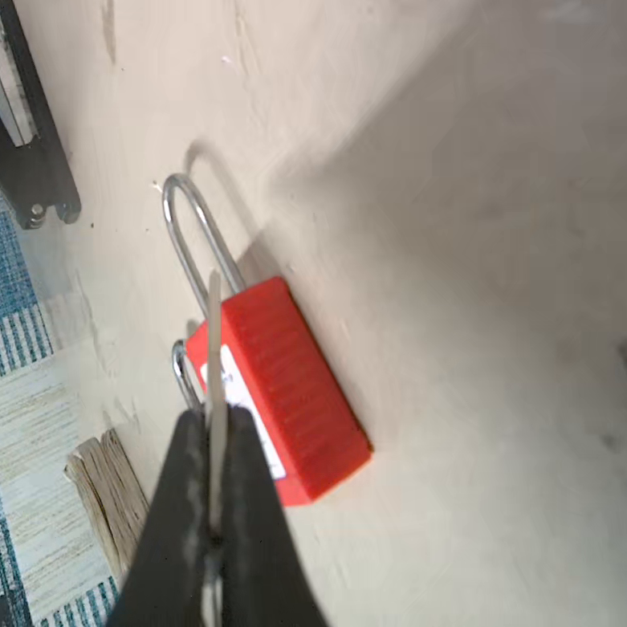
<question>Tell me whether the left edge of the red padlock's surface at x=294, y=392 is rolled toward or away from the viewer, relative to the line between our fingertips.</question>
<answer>toward the viewer</answer>
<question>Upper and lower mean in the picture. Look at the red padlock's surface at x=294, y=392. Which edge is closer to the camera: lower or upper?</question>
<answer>the lower edge</answer>
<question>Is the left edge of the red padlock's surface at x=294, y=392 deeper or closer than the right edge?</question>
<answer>closer</answer>
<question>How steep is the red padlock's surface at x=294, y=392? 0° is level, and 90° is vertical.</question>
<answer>86 degrees</answer>
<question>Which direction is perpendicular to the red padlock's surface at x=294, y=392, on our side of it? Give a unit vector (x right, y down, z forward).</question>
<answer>[0.35, -0.27, -0.89]</answer>
